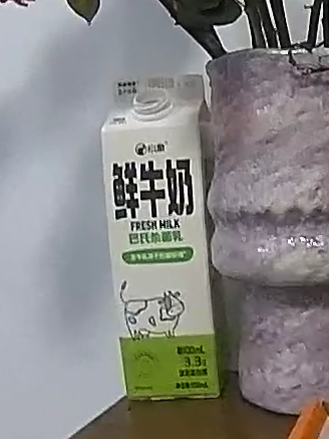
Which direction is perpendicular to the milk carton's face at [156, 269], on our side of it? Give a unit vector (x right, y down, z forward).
[-0.22, 0.11, -0.97]
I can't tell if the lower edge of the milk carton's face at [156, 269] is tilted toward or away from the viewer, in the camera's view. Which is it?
away from the viewer
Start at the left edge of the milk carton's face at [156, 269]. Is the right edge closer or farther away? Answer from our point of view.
closer
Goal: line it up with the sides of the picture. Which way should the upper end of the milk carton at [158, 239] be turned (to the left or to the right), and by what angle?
turn it 5° to the right
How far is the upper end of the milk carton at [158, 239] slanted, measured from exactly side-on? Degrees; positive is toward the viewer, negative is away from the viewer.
7
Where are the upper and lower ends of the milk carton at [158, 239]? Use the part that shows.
[146, 77] and [177, 400]
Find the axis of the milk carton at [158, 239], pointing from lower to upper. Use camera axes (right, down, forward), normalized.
[-0.10, -0.99, -0.08]
